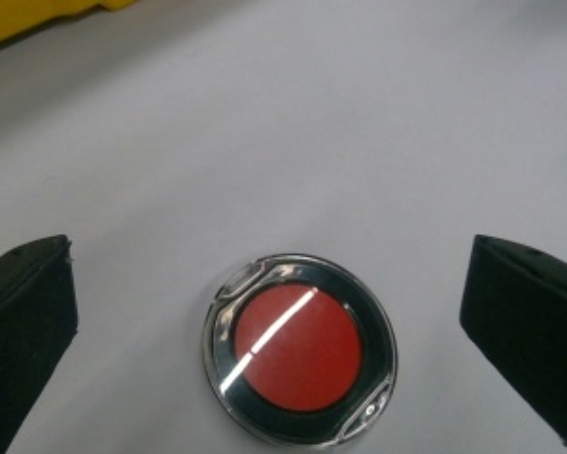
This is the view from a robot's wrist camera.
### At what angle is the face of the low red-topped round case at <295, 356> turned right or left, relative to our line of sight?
right by 11°

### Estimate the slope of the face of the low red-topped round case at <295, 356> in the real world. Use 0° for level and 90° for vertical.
2°

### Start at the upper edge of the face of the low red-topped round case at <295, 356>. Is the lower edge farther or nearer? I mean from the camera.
nearer

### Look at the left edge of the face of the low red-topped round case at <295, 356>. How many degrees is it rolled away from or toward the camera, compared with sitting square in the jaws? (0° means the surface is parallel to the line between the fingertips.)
toward by 2°

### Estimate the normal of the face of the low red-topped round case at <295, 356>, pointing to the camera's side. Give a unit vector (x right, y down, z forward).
x=0.16, y=-0.48, z=-0.86

